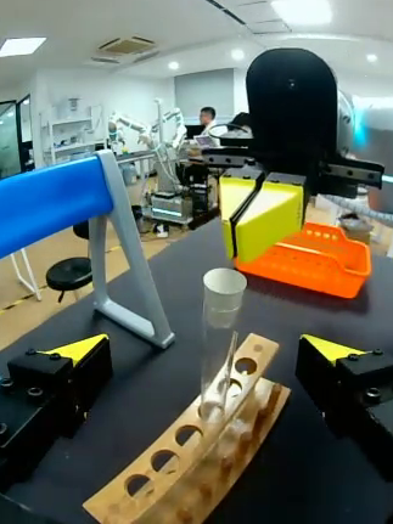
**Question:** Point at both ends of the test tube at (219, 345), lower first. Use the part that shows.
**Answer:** (209, 420) and (226, 268)

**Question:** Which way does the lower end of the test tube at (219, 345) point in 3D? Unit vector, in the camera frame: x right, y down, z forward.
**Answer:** [-0.02, 0.87, 0.50]

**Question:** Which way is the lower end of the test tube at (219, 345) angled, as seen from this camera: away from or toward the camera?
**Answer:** away from the camera

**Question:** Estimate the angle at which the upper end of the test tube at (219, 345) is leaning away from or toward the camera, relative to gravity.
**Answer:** 0 degrees

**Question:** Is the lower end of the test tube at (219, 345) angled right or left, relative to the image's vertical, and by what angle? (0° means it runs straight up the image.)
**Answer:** 6 degrees left

